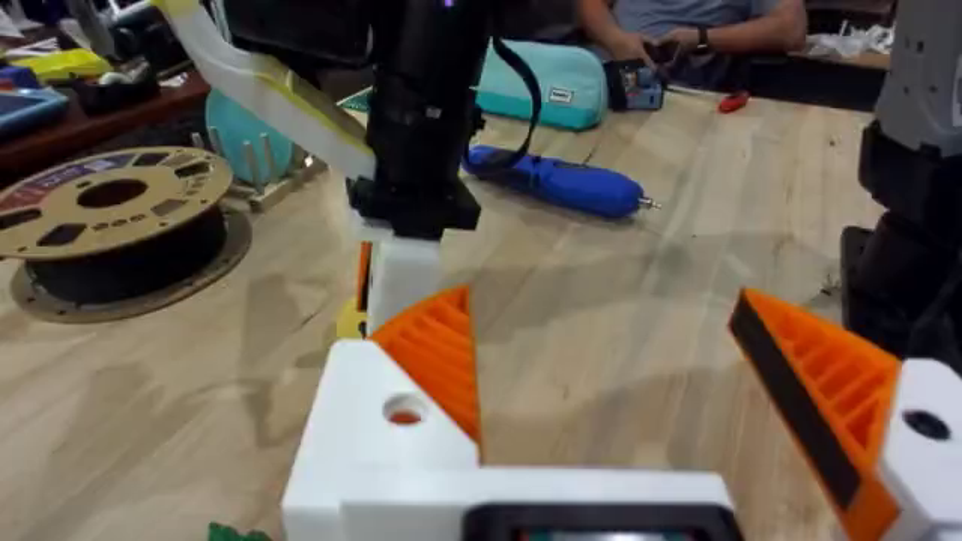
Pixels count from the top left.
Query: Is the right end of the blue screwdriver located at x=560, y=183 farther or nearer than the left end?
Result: nearer
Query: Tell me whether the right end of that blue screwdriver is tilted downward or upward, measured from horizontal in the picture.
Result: down
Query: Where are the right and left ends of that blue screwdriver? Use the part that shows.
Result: x=660, y=205 and x=464, y=162
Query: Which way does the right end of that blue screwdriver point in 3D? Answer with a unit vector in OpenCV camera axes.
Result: x=0.81, y=0.27, z=-0.51
